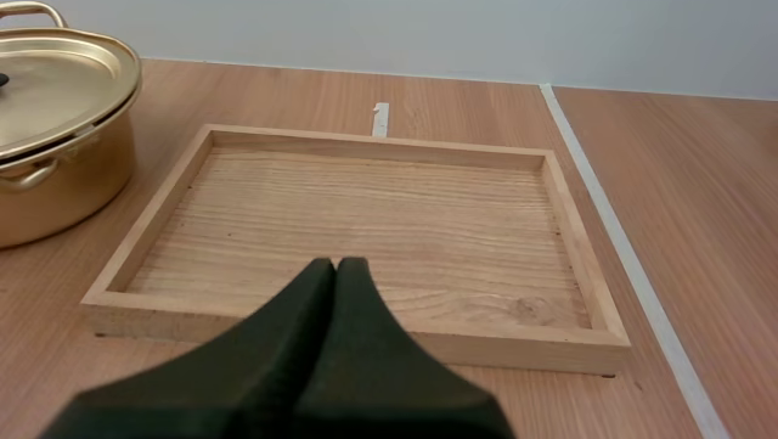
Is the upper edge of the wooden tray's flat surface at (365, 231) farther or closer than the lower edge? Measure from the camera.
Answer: farther
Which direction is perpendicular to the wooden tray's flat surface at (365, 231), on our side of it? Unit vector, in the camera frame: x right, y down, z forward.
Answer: [0.05, -0.71, -0.70]
